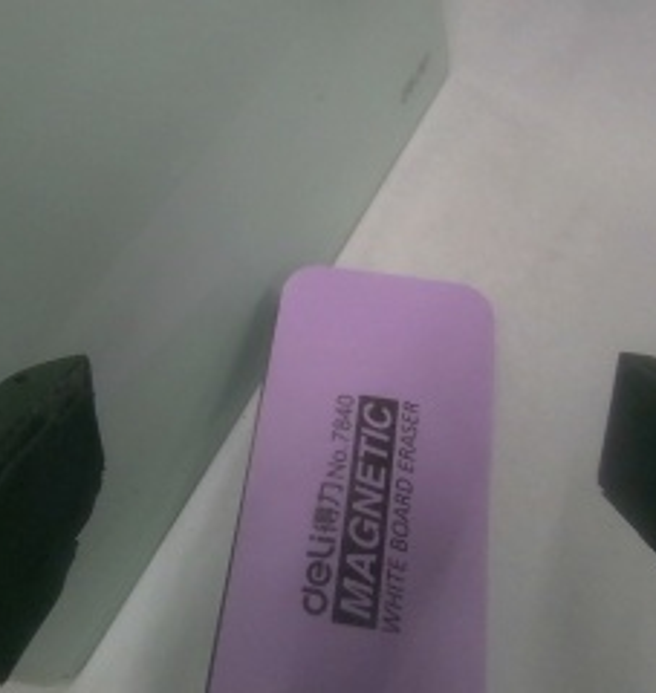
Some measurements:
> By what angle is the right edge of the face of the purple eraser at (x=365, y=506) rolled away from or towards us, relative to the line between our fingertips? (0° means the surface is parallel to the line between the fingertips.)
Away by 1°
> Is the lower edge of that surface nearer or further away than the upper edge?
Nearer
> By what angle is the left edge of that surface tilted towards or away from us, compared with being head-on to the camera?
Towards by 8°
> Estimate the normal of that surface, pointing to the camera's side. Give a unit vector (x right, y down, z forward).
x=0.08, y=-0.42, z=-0.90
